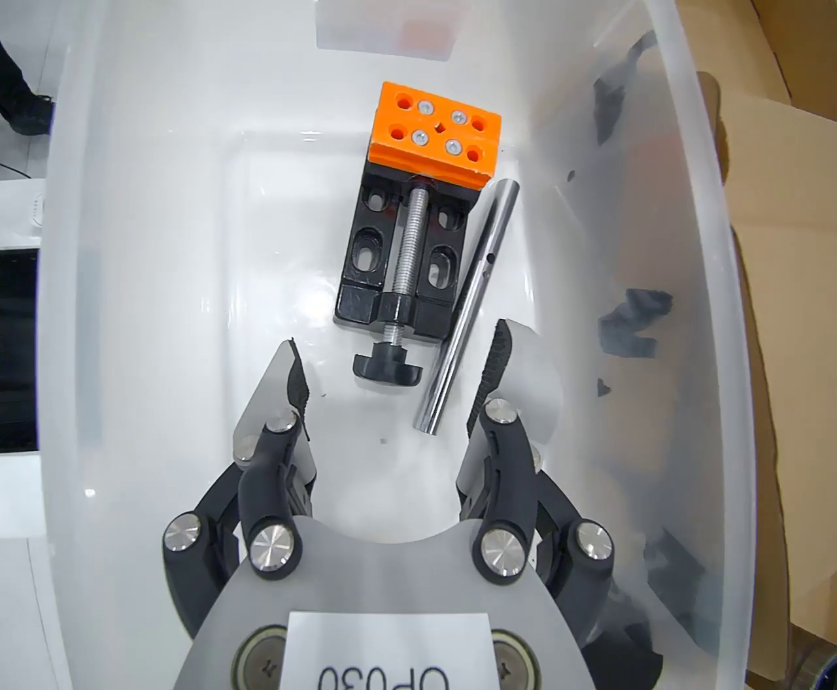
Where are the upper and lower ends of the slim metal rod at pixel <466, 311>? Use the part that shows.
<510, 179> and <423, 432>

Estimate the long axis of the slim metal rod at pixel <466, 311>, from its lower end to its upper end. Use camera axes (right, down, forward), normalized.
x=0.34, y=-0.94, z=0.07

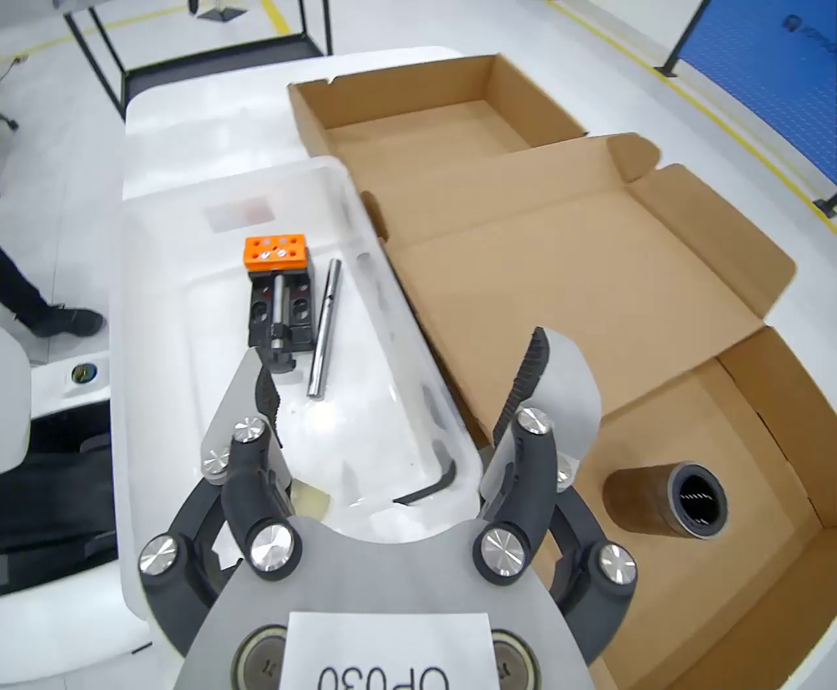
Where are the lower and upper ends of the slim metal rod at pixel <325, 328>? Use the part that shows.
<314, 398> and <335, 258>

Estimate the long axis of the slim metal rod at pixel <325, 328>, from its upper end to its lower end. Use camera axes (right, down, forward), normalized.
x=-0.03, y=0.94, z=-0.33

